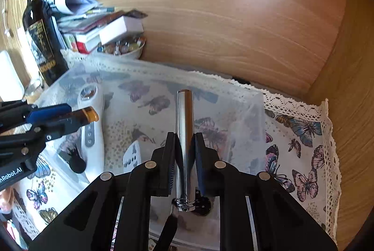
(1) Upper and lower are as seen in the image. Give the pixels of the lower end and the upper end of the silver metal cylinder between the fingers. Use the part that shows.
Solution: (184, 211) and (185, 89)
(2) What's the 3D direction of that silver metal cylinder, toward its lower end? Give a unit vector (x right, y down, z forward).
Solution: x=0.01, y=0.95, z=-0.31
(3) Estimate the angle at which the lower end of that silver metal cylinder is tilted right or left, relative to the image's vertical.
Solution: 0°
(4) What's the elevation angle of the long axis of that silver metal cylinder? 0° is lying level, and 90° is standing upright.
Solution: 16°
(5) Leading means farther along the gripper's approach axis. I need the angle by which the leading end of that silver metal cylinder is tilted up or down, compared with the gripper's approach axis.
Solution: 48° up
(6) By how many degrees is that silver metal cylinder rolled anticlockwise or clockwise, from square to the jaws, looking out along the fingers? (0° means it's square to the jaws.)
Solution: 0°
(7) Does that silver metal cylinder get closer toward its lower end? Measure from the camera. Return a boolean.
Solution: True
